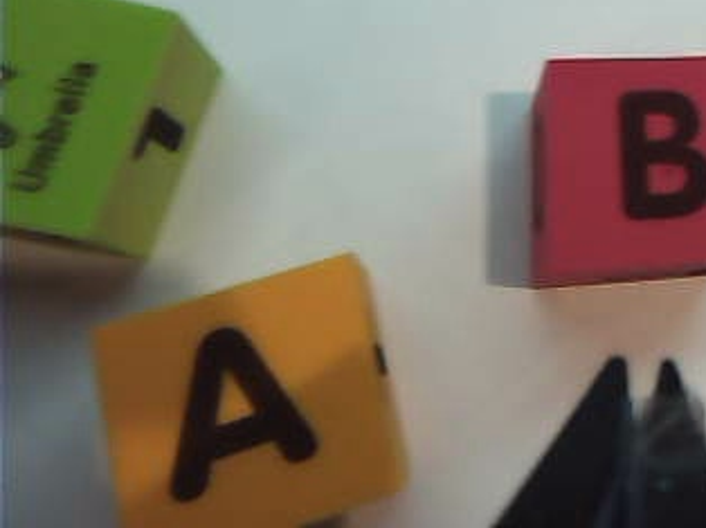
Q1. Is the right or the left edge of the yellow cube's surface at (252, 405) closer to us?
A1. right

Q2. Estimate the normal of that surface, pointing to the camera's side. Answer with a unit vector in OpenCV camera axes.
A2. x=-0.09, y=-0.09, z=-0.99

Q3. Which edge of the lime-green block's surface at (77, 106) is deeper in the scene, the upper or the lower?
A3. upper

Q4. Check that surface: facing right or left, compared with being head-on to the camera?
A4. left

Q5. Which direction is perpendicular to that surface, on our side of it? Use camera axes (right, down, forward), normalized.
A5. x=-0.08, y=-0.08, z=-0.99

